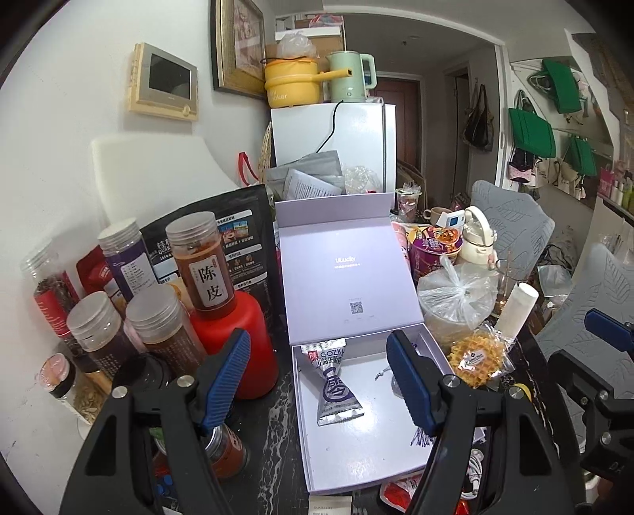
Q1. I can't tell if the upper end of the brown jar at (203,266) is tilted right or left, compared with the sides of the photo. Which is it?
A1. Left.

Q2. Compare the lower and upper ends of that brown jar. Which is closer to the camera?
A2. Upper.

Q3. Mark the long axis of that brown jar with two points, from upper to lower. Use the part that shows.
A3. (188,214) and (221,317)

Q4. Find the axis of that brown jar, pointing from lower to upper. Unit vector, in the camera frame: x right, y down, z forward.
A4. [-0.09, -0.89, -0.44]

